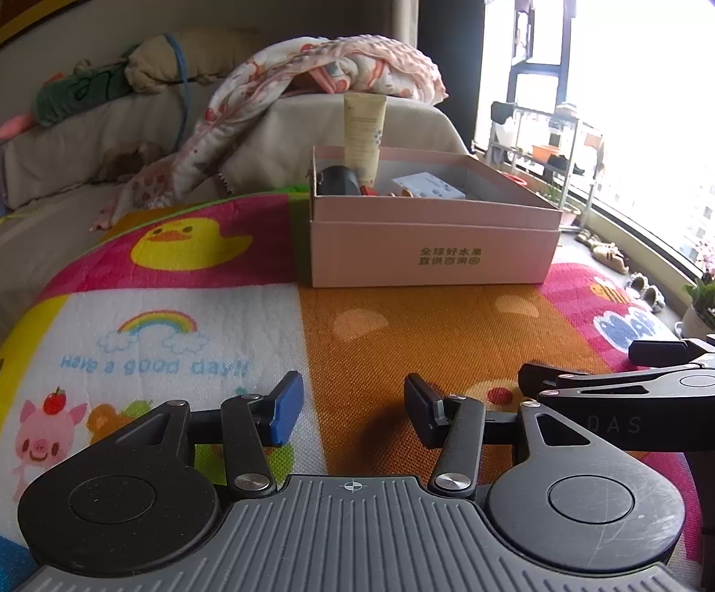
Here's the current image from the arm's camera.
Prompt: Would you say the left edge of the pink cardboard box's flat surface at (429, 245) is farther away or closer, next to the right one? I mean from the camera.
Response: Closer

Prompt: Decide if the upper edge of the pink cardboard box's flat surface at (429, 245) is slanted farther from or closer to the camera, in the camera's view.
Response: Closer to the camera

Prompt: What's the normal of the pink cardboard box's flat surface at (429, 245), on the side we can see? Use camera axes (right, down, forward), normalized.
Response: (0.13, 0.54, -0.83)

